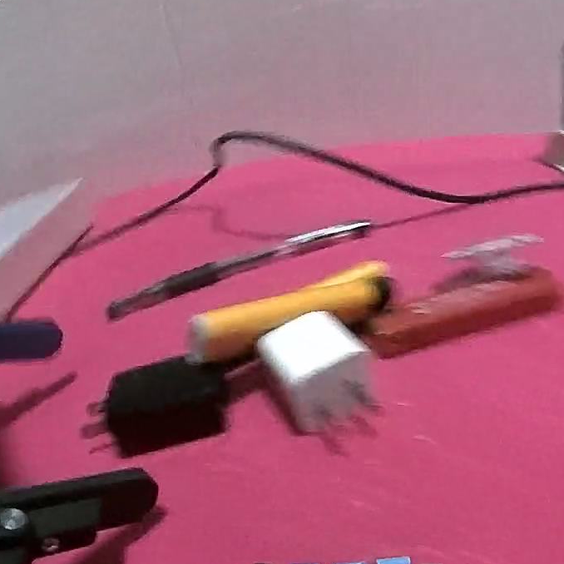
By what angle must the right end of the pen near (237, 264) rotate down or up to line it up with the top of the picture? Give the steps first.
Ends: right (372, 224); left (106, 314)
Result: turn it down by 19°
